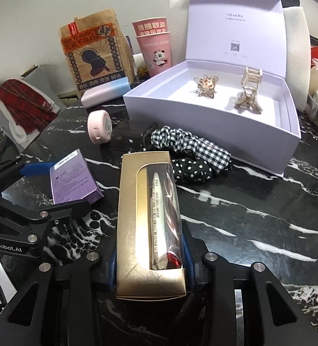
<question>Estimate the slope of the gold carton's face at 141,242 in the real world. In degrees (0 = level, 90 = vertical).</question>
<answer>7°.</answer>
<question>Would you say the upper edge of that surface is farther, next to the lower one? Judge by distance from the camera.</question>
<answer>Yes.</answer>
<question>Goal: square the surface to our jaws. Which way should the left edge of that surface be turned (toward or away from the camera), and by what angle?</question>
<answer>Turn it toward the camera by 4°.</answer>
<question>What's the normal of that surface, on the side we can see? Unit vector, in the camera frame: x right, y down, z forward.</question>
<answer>x=-0.04, y=-0.62, z=-0.78</answer>
